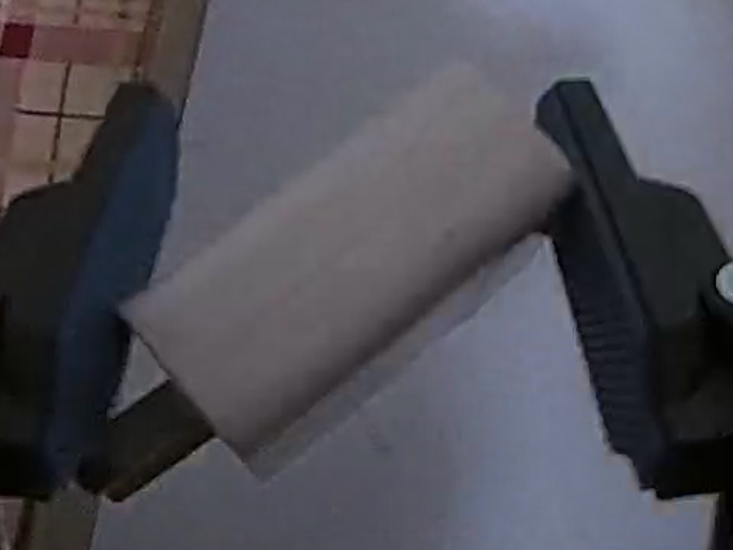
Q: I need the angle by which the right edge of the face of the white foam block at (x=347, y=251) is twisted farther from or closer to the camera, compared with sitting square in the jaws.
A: farther from the camera by 3°
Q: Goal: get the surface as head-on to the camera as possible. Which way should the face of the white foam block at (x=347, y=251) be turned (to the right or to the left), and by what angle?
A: turn it to the left by 3°
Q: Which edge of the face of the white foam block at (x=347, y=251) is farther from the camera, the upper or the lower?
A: the upper edge
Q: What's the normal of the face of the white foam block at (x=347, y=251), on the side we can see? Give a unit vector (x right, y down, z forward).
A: (0.07, -0.29, -0.95)
